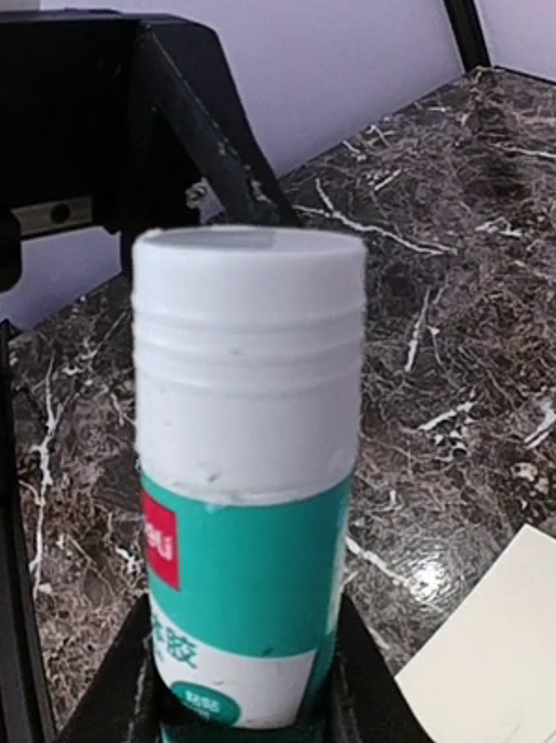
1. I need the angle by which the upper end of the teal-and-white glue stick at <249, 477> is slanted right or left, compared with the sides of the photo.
2 deg right
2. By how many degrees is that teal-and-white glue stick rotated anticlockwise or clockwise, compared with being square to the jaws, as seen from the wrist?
2 deg clockwise
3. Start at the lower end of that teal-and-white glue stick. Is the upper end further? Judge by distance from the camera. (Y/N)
N
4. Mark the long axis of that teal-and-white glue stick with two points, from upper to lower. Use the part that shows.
<256, 227> and <240, 727>
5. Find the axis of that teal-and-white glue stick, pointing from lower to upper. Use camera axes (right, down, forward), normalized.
(0.04, -0.95, -0.31)
